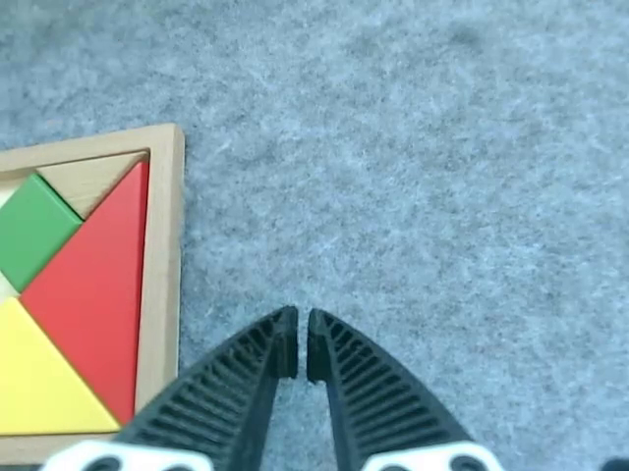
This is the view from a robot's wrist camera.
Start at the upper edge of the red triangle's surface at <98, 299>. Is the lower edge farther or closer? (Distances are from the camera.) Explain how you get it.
Normal (right, down, forward): (-0.21, -0.24, -0.95)
Result: Closer

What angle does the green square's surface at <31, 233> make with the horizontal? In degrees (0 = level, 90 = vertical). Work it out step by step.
Normal (right, down, forward): (-0.21, -0.25, -0.95)
Up: (-0.23, -0.26, -0.94)
Result: 1°

